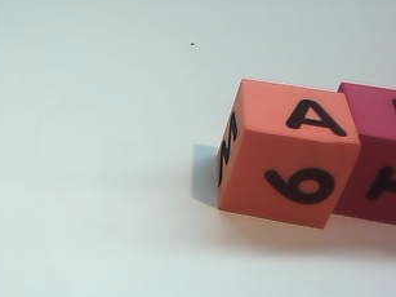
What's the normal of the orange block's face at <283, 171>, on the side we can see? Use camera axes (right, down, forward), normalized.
[0.00, 0.55, -0.84]
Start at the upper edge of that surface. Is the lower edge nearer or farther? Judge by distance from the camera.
Farther
